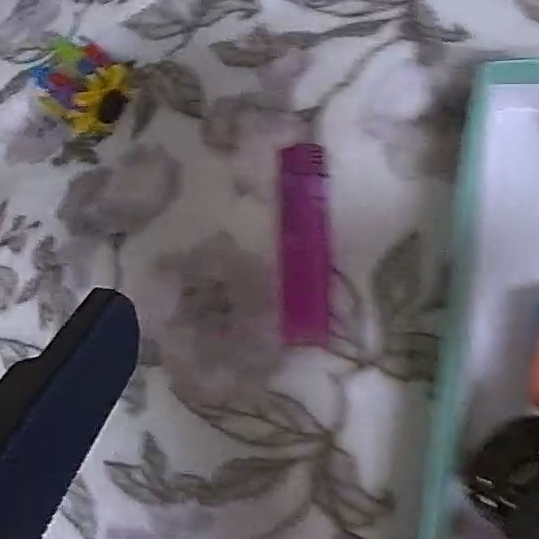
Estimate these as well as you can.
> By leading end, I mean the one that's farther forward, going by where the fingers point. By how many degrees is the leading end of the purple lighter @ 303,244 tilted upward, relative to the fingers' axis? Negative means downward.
47
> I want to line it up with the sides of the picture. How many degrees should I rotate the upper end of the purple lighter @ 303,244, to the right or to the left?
Turn it 3° right
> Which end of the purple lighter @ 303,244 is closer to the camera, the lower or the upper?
Lower
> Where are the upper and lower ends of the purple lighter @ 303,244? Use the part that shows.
299,142 and 309,345
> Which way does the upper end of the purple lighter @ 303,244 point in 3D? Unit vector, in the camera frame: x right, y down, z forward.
[-0.02, -0.97, 0.24]
